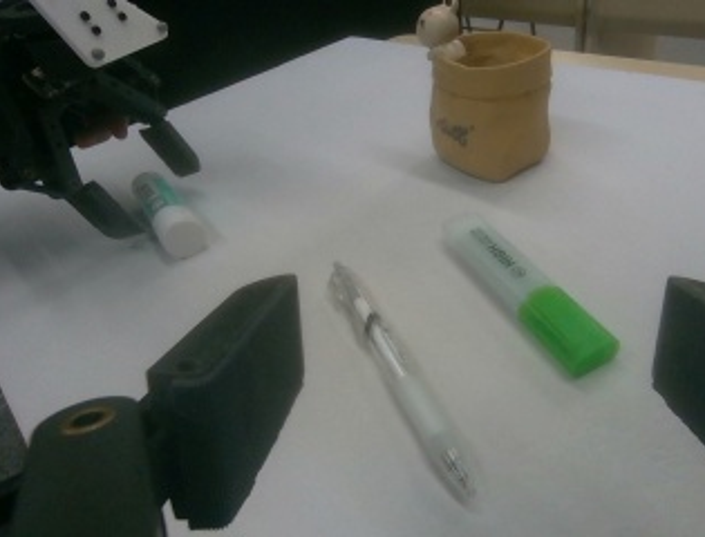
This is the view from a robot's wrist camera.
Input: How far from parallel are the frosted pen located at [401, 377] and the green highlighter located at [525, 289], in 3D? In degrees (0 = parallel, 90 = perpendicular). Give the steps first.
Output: Ends: upper [334, 266]; lower [472, 497]
Axis, lower to upper (right, down, forward): [-0.34, -0.54, 0.77]
Other ends: right [602, 366]; left [452, 218]
Other axis, left to right: [0.31, 0.53, -0.79]
Result: 3 deg
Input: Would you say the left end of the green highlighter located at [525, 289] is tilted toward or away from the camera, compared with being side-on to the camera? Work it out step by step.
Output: Ends: left [452, 218]; right [602, 366]
Axis, right to left (right, down, forward): [-0.31, -0.53, 0.79]
Result: away
